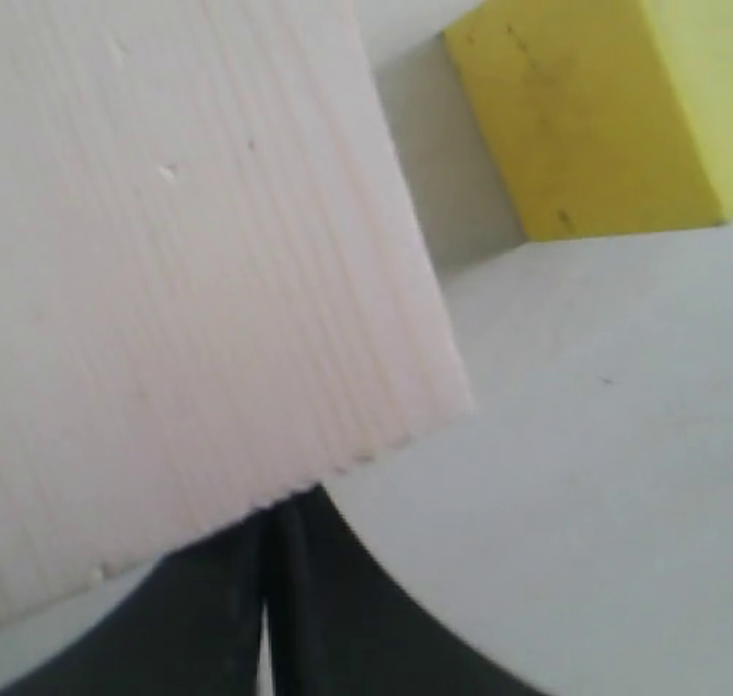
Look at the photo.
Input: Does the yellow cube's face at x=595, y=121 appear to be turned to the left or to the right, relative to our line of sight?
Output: to the left
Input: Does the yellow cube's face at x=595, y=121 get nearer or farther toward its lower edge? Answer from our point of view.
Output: farther
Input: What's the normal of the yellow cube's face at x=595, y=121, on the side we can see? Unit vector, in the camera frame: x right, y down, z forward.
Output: [-0.82, 0.47, -0.33]
